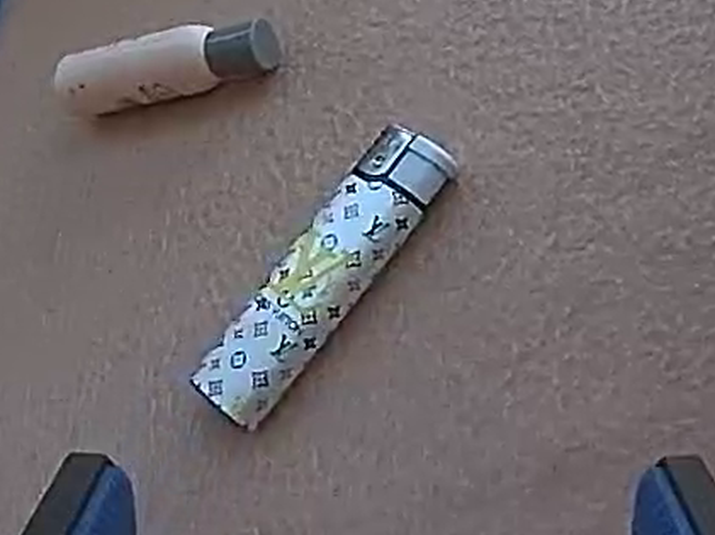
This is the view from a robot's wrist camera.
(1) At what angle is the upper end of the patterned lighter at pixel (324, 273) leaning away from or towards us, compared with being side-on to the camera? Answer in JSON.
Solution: {"direction": "away", "degrees": 1}
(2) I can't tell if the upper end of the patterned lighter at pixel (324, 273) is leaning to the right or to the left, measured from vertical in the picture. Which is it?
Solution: Right.
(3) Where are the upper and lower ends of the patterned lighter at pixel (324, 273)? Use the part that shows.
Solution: (430, 138) and (217, 408)
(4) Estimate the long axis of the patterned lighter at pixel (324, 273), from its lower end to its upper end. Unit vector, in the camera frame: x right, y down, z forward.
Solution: (0.62, -0.78, 0.03)
